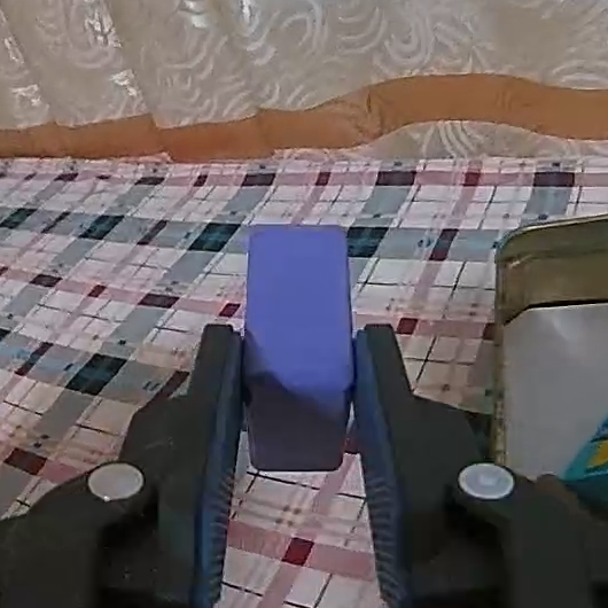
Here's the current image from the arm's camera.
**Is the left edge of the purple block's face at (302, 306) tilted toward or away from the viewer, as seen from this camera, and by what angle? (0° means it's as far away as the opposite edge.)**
away by 1 degree

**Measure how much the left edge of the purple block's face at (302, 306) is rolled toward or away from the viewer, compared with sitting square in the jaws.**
away by 2 degrees

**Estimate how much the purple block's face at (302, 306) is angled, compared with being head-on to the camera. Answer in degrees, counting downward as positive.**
-39

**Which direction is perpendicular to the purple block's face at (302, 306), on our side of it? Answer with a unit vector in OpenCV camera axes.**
(-0.01, -0.64, -0.77)

